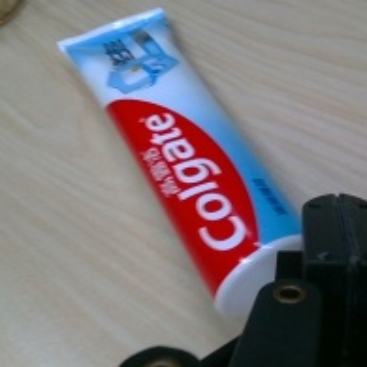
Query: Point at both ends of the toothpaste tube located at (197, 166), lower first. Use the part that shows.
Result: (276, 294) and (109, 19)
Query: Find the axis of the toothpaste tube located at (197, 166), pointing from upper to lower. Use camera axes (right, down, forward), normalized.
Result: (0.34, 0.63, -0.70)
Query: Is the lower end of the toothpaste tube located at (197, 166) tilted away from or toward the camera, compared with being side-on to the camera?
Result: Toward
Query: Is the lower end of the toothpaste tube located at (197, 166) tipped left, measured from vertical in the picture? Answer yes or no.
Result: No
